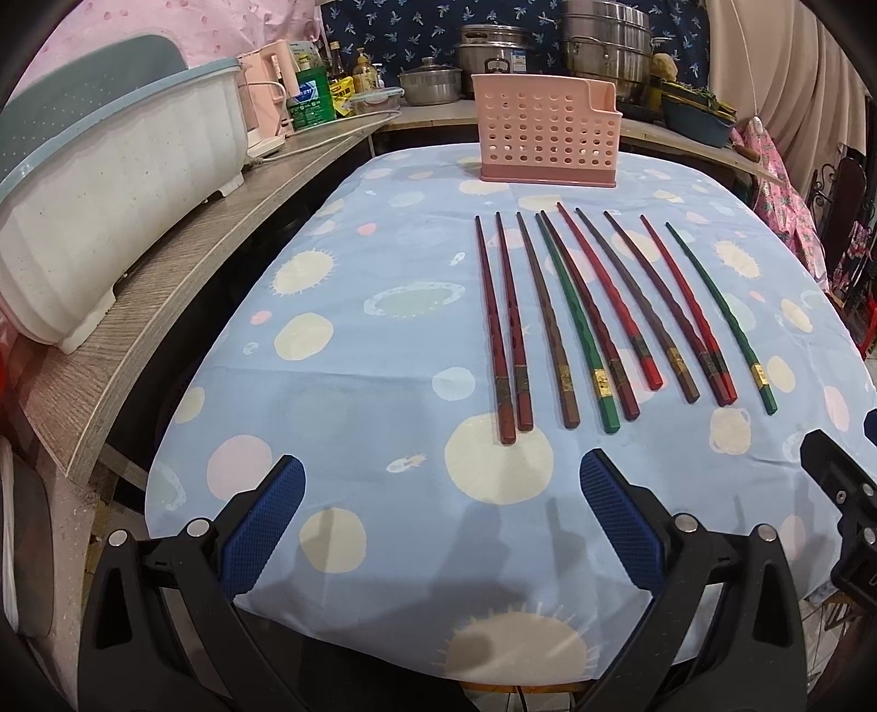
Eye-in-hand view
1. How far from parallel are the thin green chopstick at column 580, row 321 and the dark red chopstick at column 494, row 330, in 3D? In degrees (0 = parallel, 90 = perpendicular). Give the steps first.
Ends: upper column 536, row 213; lower column 614, row 432
Axis, lower to upper (right, down, forward): [0.04, -0.76, 0.65]
Other ends: upper column 476, row 216; lower column 508, row 444
Other axis, lower to upper: [0.01, -0.76, 0.65]
Result: 1°.
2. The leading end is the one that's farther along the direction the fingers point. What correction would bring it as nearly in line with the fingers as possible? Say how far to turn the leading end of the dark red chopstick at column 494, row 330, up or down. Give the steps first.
Ends: upper column 476, row 216; lower column 508, row 444
Axis, lower to upper (right, down, forward): [0.01, -0.76, 0.65]
Fingers: [-0.01, -0.27, 0.96]
Result: Turn it 34° down.
